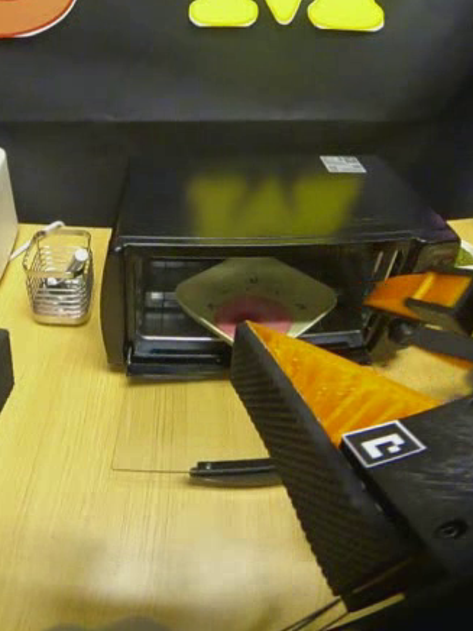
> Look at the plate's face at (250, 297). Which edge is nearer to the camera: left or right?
The left edge
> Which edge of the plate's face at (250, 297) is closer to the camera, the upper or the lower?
The lower edge
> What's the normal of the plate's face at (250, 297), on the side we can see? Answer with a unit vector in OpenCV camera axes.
x=0.10, y=-0.71, z=-0.69
